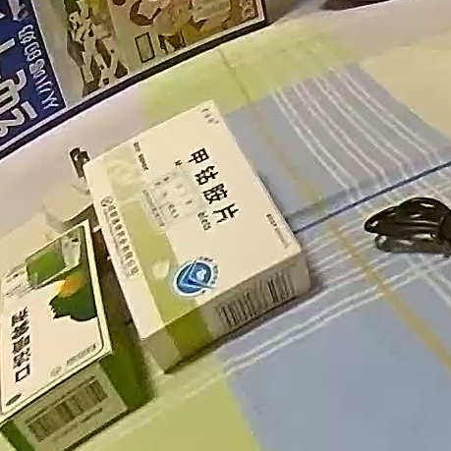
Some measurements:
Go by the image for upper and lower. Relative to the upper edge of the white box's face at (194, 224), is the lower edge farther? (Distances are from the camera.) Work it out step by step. Normal (right, down, forward): x=-0.24, y=-0.66, z=-0.71
Result: no
